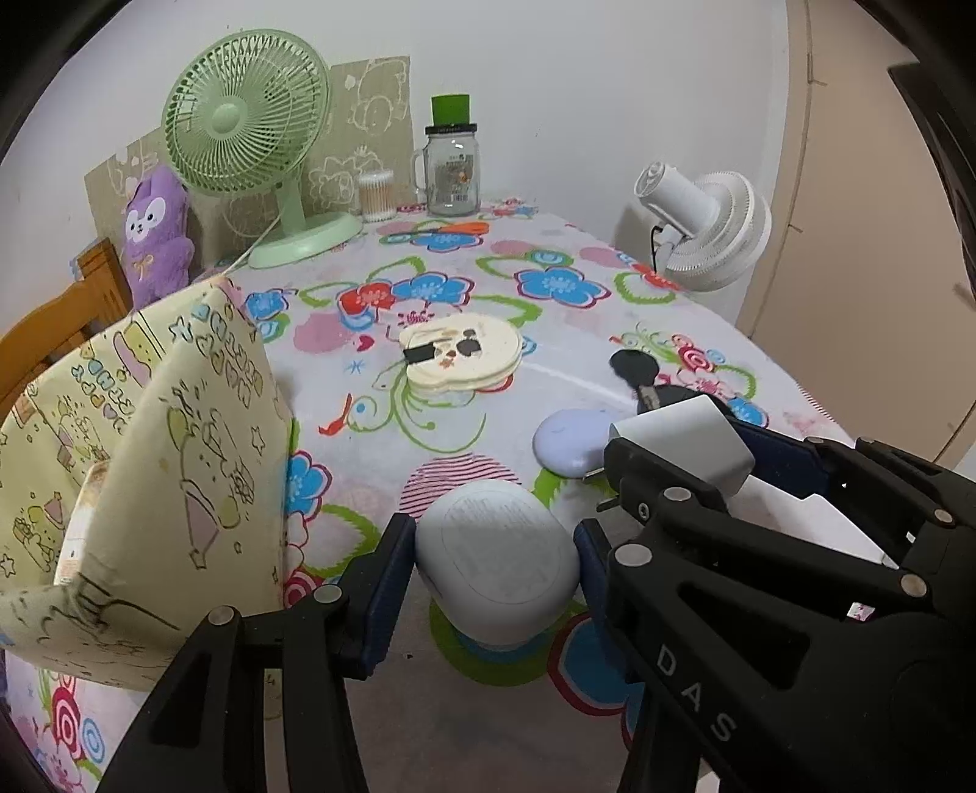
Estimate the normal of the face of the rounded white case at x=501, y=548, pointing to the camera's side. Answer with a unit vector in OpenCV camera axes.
x=0.02, y=-0.74, z=-0.67
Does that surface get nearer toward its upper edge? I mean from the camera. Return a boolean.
False
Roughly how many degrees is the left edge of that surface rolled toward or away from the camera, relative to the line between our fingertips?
1° toward.
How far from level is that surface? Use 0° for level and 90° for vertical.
2°.
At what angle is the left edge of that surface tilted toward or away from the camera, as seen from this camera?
3° toward.
